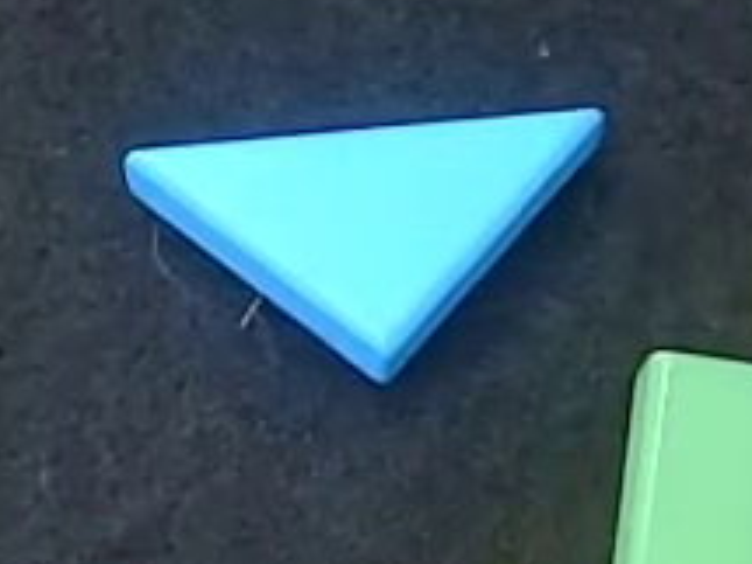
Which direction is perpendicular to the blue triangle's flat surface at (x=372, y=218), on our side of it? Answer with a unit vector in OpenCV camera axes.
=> x=-0.01, y=-0.41, z=-0.91
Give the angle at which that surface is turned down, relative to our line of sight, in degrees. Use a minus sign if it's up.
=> -26
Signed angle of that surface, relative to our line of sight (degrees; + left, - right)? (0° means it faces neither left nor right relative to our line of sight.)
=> 1
